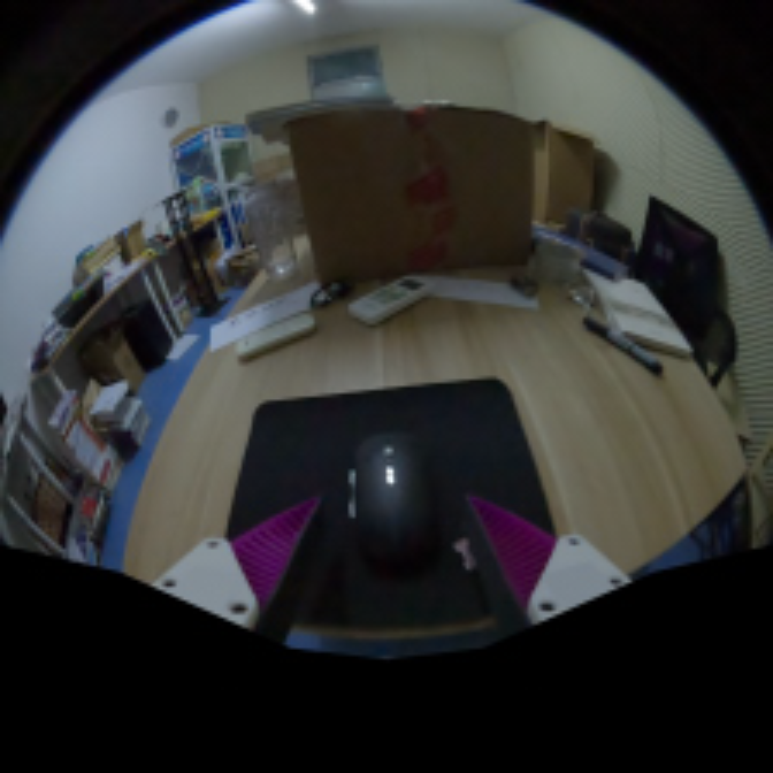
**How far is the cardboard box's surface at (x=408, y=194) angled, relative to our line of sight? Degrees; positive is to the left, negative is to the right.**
-12

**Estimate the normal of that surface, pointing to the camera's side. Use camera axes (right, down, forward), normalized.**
(0.13, 0.69, -0.71)

